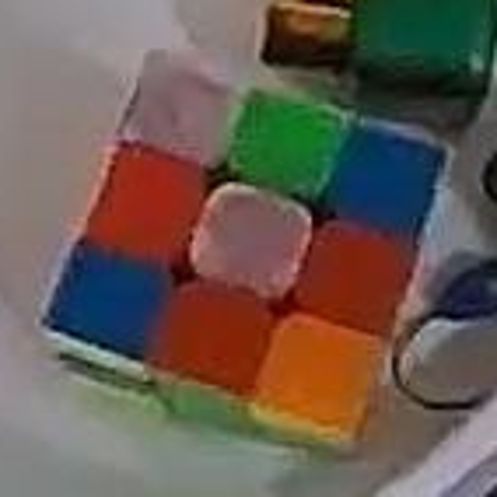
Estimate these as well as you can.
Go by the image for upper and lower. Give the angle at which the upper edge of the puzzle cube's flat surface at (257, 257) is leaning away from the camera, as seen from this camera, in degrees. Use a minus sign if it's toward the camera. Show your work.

Normal (right, down, forward): (0.00, -0.20, -0.98)
Result: 11

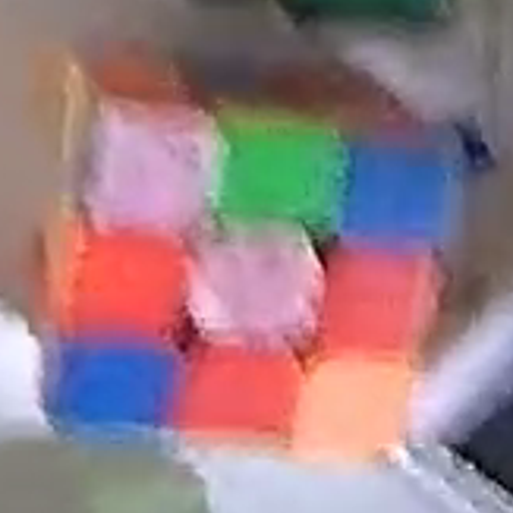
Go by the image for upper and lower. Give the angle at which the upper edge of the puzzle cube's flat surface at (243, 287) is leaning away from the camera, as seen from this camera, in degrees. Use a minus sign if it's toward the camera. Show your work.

Normal (right, down, forward): (0.16, 0.28, -0.94)
Result: -18

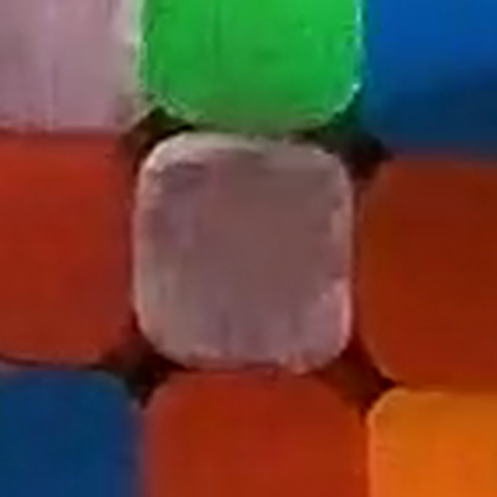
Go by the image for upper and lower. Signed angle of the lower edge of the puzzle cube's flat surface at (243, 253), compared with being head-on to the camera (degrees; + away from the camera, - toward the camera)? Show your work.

Normal (right, down, forward): (-0.26, 0.07, -0.96)
Result: 4

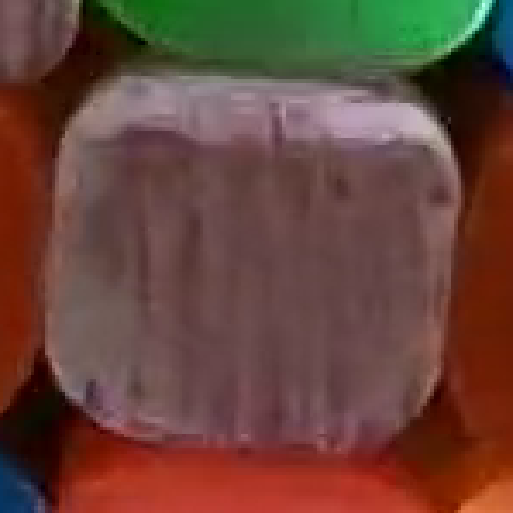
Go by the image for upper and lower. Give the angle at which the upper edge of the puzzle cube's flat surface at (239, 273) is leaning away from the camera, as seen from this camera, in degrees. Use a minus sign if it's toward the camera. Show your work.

Normal (right, down, forward): (0.05, 0.38, -0.92)
Result: -23

